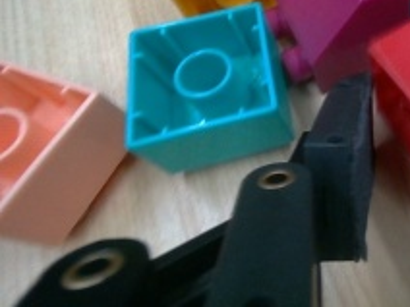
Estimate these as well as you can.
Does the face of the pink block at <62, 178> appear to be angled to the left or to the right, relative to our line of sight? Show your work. Normal (right, down, forward): x=0.74, y=0.42, z=-0.53
Result: To the right
